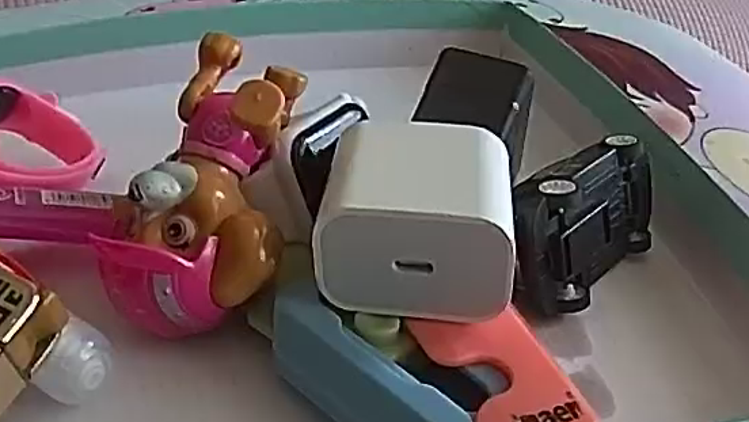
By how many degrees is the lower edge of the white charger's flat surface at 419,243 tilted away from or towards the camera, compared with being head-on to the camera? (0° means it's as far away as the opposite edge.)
32° away.

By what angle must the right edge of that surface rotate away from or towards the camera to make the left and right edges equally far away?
Turn it 3° away from the camera.

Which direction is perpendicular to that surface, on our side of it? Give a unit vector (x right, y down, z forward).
x=-0.09, y=0.50, z=-0.86

